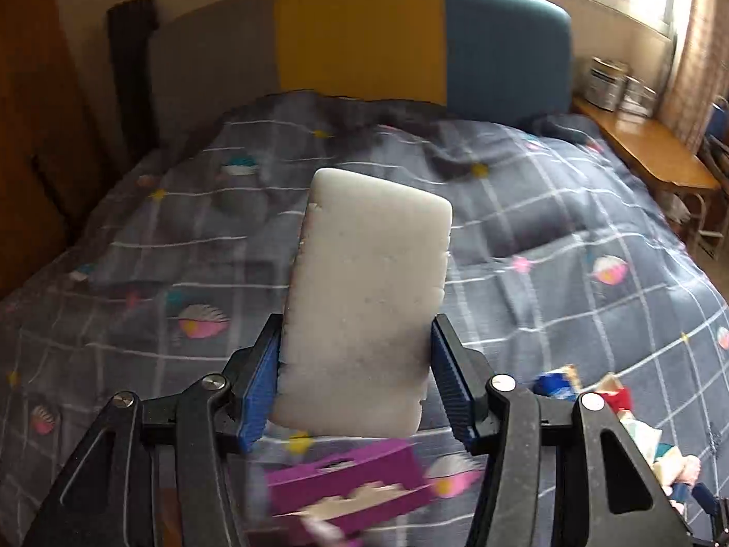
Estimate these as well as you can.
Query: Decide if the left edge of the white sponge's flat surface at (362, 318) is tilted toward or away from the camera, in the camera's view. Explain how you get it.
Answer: Normal (right, down, forward): (0.15, -0.11, -0.98)
Result: toward
